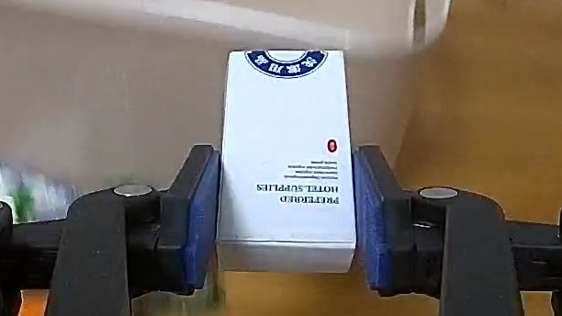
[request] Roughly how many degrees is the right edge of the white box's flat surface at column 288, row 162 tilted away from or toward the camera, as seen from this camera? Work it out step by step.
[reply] Normal (right, down, forward): (0.00, -0.55, -0.84)
Result: 0 degrees
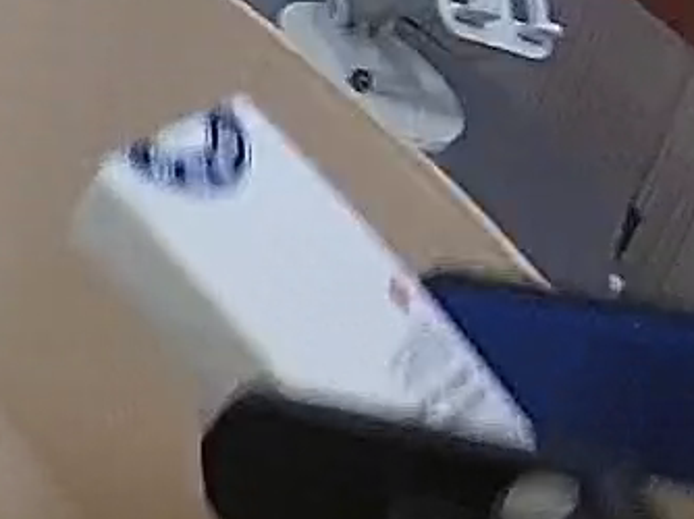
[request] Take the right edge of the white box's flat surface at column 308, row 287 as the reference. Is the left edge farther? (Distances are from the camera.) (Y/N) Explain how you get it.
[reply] Normal (right, down, forward): (0.31, -0.65, -0.69)
Result: N
